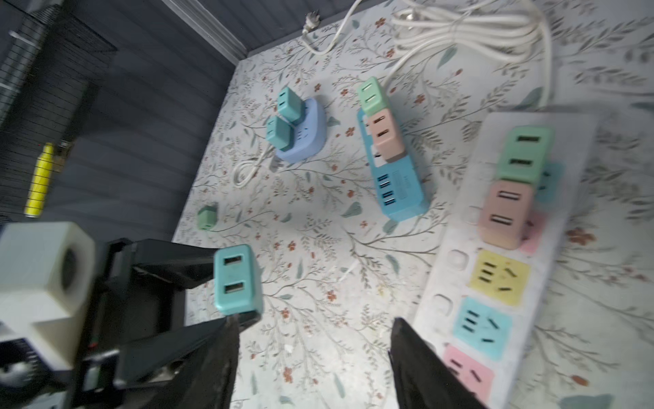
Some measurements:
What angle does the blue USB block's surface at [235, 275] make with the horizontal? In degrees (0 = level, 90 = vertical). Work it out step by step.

Normal (right, down, forward): x=0.12, y=-0.56, z=-0.82
Up: x=-0.56, y=-0.27, z=-0.78
Result: 44°

